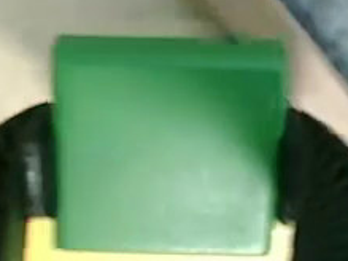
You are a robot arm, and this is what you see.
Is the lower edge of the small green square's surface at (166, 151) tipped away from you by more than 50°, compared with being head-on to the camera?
no
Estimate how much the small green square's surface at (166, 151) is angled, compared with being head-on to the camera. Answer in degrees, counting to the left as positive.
1
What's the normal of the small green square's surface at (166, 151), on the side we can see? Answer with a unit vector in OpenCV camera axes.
(-0.01, 0.43, -0.90)
